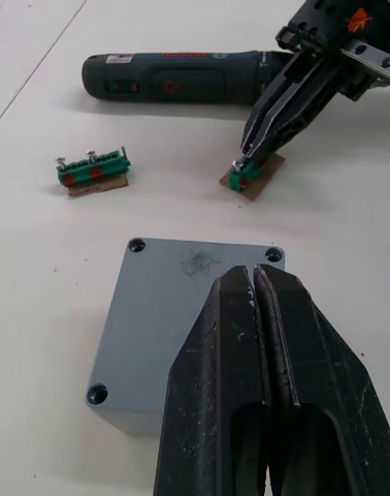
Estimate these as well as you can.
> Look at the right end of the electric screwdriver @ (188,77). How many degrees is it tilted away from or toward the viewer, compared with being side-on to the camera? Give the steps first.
Ends: right (291,75); left (82,80)
Axis, left to right (right, down, forward): x=0.97, y=0.06, z=-0.22
Result: Toward by 15°
